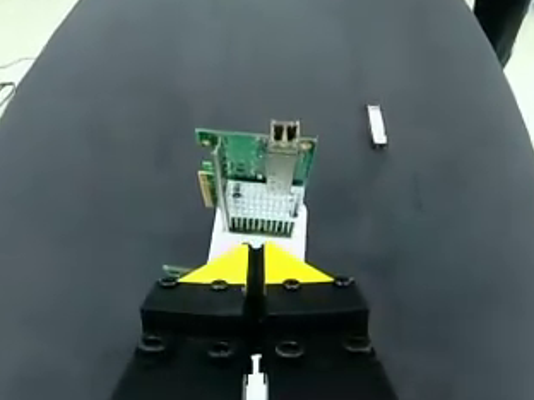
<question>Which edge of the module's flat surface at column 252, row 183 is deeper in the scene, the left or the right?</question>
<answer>The left edge.</answer>
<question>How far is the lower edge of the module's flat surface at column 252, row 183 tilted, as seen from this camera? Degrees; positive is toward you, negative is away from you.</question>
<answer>-60</answer>
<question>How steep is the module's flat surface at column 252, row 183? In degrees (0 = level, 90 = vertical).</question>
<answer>88°.</answer>
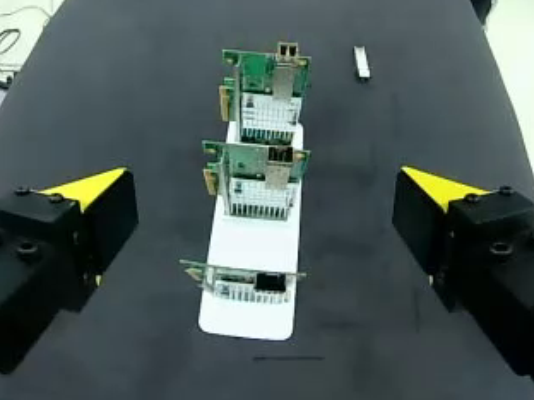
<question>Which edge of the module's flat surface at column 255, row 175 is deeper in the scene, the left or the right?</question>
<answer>The left edge.</answer>
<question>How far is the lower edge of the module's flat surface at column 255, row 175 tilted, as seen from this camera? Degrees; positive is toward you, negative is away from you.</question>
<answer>-63</answer>
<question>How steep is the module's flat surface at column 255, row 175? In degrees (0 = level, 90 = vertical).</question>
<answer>86°.</answer>
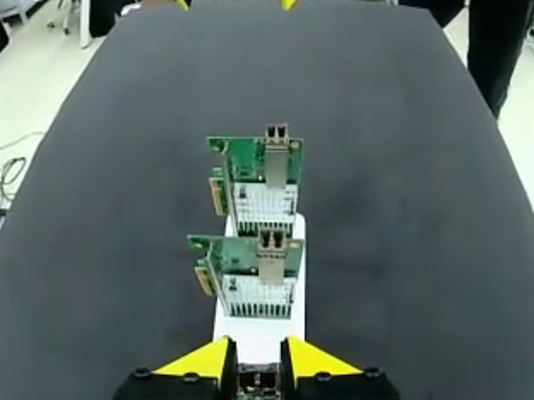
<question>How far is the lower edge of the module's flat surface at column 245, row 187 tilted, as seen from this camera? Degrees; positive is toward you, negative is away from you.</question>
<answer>-50</answer>
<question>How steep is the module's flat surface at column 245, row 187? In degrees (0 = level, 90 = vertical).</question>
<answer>87°.</answer>
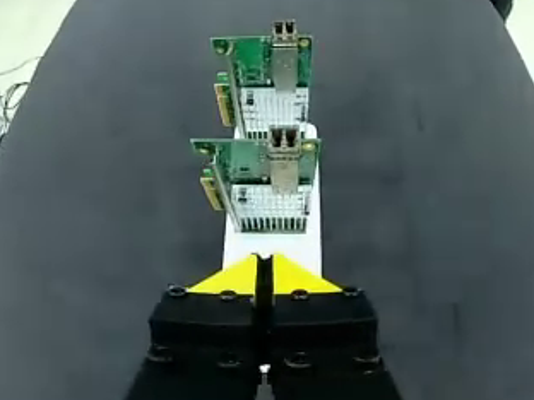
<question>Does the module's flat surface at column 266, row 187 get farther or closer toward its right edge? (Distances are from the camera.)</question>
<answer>Closer.</answer>
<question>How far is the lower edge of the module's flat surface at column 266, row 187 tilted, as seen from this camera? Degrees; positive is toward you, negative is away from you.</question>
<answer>-67</answer>
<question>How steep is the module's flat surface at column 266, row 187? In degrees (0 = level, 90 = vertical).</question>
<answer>90°.</answer>
